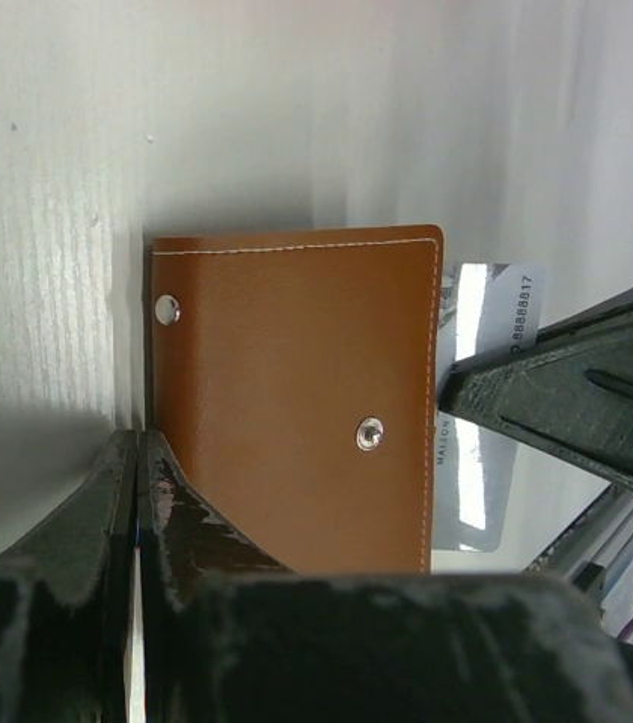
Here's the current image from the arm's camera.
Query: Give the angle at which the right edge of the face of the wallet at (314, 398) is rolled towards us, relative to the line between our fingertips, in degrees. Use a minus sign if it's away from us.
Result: -22
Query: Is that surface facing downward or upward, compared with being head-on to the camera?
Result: downward
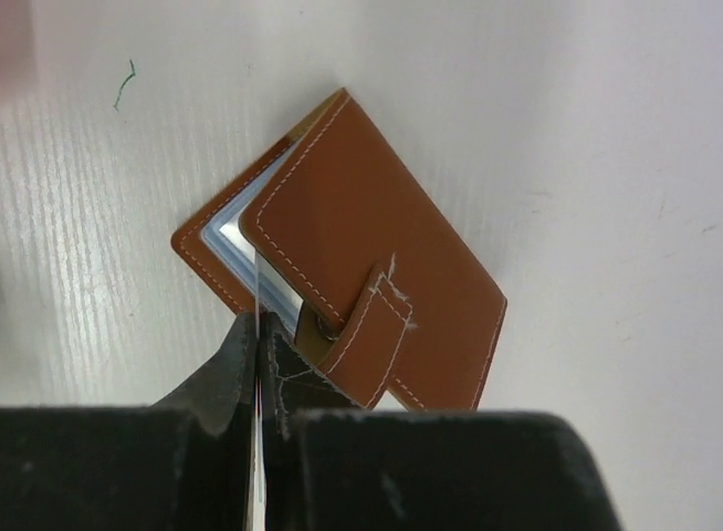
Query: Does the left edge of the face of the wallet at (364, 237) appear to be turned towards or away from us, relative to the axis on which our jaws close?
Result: towards us
